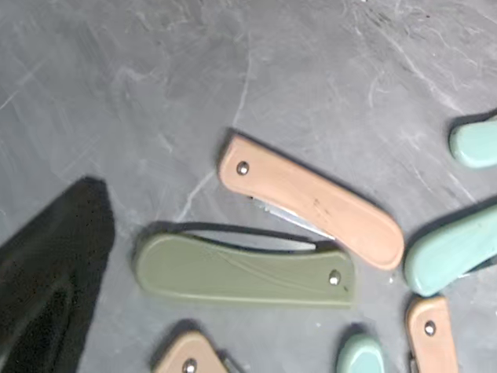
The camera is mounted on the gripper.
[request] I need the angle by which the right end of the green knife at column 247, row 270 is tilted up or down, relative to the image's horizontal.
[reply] 5 deg down
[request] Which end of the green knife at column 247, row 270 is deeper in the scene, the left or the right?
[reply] the right end
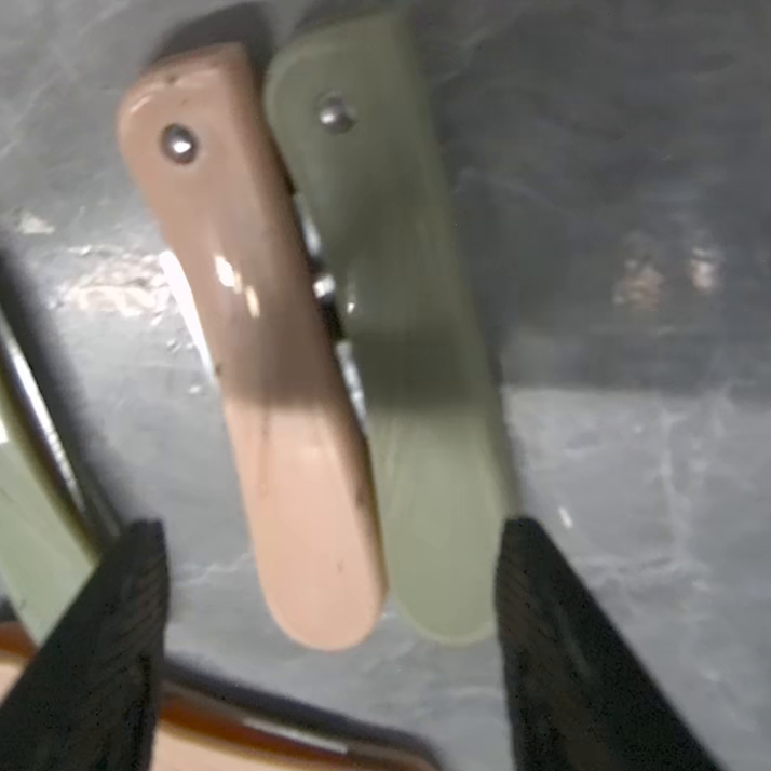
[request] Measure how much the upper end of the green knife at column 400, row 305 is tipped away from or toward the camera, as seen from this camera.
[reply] 30 deg toward the camera
